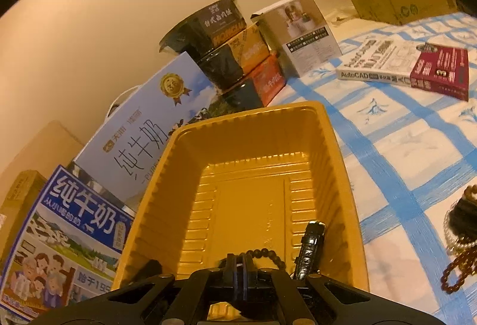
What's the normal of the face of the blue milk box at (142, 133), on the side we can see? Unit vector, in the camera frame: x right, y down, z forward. [0.67, 0.02, -0.74]
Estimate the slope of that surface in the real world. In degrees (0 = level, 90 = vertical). 89 degrees
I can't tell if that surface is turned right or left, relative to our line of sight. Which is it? right
